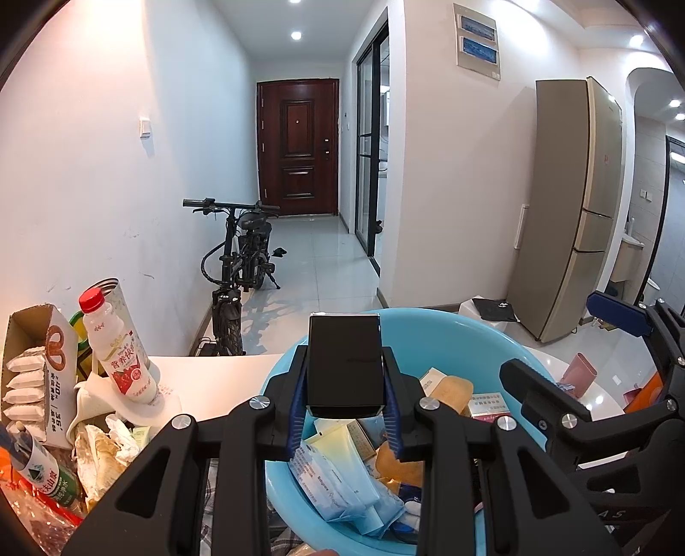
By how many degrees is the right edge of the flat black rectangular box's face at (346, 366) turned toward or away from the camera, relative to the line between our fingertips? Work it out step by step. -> Normal (right, down, forward): (0.00, -0.59, -0.81)
Line between the fingertips: (1.00, 0.01, 0.02)
Result: toward by 1°
